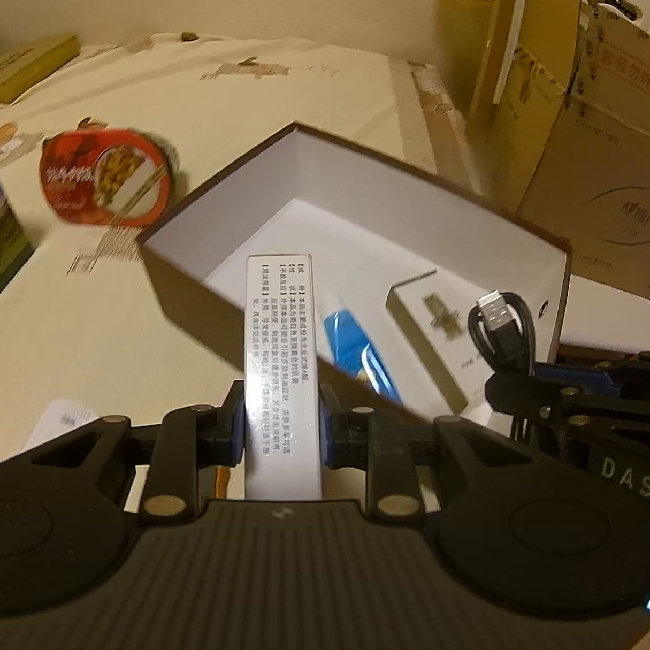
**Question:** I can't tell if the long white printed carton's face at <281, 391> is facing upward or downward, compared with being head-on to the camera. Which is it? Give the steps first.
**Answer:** Normal (right, down, forward): [0.05, -0.38, -0.93]
Result: Upward

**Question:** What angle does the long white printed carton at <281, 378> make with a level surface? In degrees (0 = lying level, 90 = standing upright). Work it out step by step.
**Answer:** Ends: upper <282, 254>; lower <280, 500>
Axis, lower to upper (right, down, forward): [-0.04, -0.93, 0.38]
Up: [0.10, -0.53, -0.84]
Result: 10 deg

